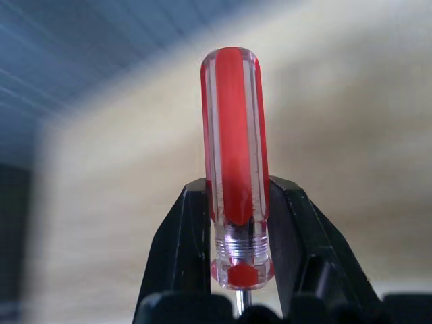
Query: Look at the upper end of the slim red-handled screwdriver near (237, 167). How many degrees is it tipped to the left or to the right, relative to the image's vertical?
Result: Left by 4°.
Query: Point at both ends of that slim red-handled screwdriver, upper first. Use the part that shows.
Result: (229, 47) and (245, 289)
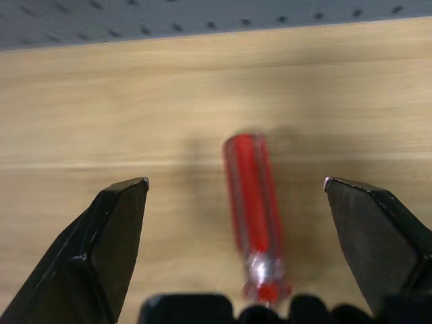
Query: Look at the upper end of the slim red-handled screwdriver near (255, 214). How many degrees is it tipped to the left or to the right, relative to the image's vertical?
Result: Left by 8°.
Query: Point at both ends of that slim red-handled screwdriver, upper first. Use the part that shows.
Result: (243, 133) and (268, 305)
